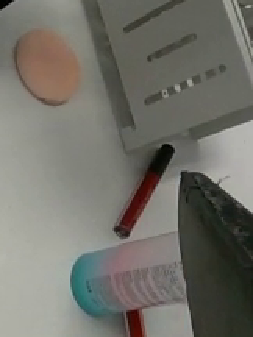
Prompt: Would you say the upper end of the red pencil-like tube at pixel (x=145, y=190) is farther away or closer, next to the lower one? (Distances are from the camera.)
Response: Farther away

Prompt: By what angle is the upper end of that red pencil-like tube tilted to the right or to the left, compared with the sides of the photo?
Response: 29 deg right

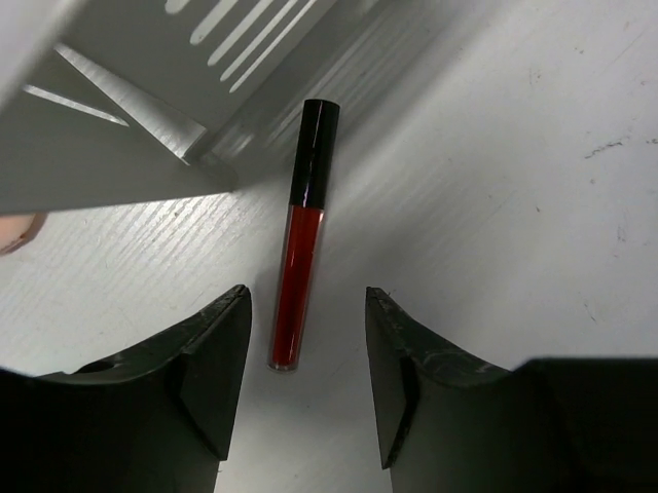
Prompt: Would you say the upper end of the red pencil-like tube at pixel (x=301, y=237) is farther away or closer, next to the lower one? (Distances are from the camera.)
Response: Closer

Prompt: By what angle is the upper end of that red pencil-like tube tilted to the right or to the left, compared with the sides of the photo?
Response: 9 deg right

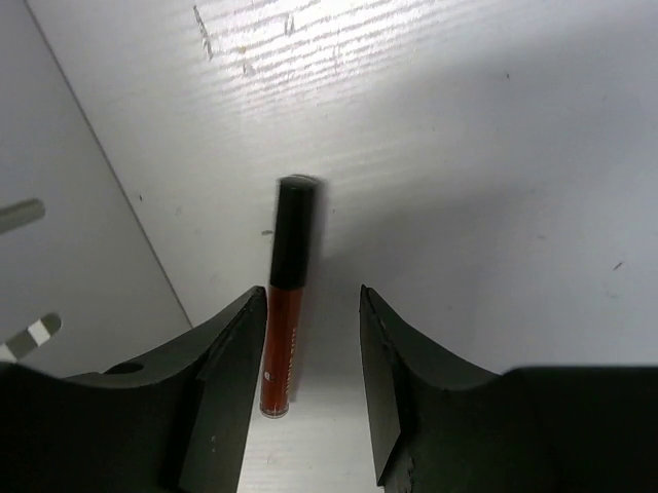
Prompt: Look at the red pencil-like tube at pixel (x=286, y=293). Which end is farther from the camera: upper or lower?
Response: Lower

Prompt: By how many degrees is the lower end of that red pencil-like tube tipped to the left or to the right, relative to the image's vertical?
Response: 6 deg left

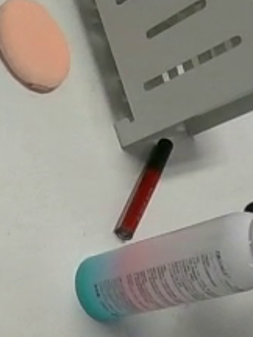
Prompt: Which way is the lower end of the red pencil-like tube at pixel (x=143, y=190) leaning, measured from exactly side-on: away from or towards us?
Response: Towards

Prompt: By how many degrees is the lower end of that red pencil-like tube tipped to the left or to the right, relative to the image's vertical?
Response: 25 deg left

